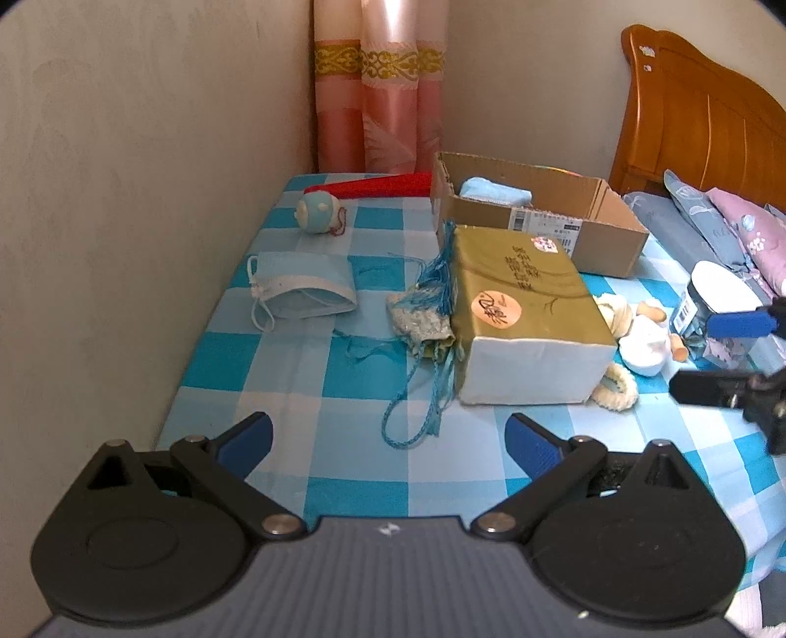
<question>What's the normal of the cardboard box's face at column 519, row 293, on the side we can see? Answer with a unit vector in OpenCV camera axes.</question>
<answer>(0.04, -0.73, -0.68)</answer>
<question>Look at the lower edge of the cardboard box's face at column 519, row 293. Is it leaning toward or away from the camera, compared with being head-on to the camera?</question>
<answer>toward</answer>
